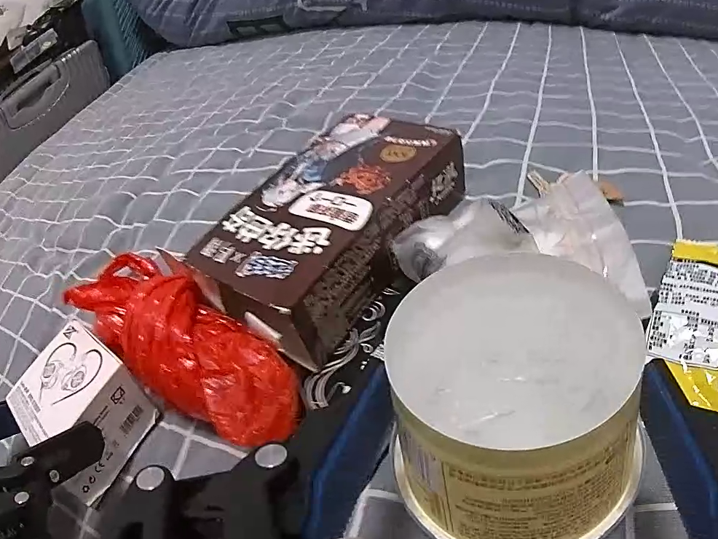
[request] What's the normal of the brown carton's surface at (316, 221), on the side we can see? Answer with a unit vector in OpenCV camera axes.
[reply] [-0.26, -0.70, -0.66]
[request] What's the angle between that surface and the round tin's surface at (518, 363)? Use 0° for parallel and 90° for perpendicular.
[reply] 1 deg.
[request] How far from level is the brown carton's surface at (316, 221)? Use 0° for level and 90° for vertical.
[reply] 2 deg.
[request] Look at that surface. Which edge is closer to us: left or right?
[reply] Right.
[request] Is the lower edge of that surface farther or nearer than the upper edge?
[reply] Nearer.
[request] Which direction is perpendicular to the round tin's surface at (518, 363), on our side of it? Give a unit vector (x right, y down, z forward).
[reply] [-0.25, -0.70, -0.67]
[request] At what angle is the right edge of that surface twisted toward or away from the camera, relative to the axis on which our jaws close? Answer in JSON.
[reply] {"direction": "none", "degrees": 0}
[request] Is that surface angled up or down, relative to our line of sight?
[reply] Up.
